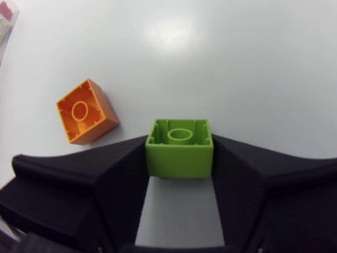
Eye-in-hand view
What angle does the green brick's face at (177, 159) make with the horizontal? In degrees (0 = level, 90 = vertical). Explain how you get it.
Normal (right, down, forward): x=-0.10, y=0.40, z=-0.91
Up: x=-0.16, y=-0.12, z=-0.98
Result: 31 deg
